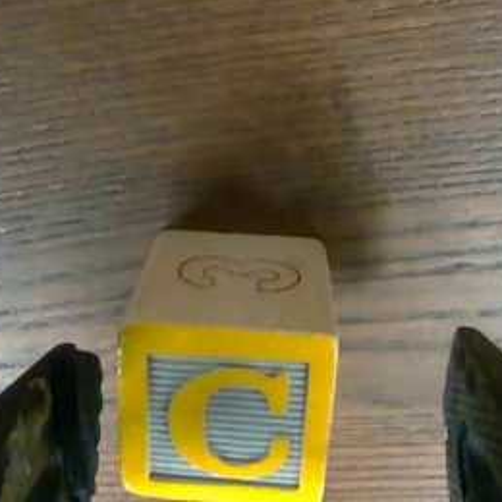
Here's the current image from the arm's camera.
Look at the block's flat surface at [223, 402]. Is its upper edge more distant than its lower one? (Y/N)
N
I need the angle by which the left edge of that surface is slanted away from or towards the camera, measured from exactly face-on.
away by 7°
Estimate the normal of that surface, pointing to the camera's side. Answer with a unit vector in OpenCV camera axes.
[-0.06, 0.41, -0.91]
